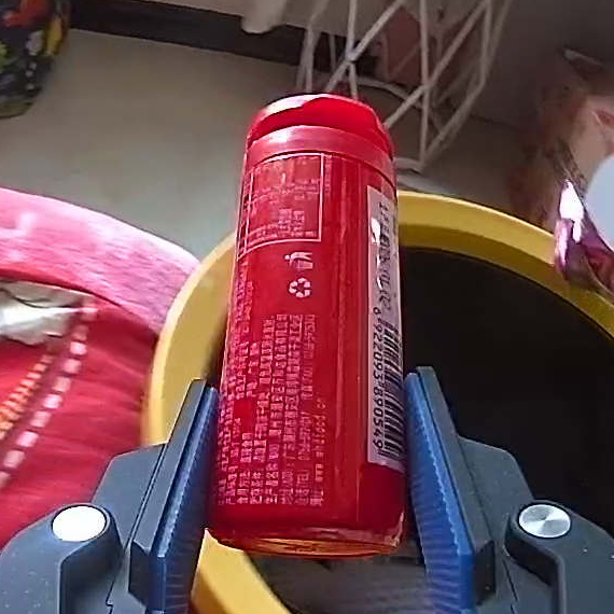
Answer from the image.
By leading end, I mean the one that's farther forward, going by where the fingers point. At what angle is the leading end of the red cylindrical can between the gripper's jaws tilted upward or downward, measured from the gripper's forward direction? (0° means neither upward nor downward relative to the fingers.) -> Upward by 45°.
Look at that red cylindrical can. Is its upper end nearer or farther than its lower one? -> Farther.
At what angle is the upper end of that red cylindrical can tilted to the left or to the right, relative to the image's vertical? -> 0°.
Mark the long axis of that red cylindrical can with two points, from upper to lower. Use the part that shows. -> (311, 94) and (311, 559)
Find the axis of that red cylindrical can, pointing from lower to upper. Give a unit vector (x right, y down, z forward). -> x=0.00, y=-0.91, z=0.41
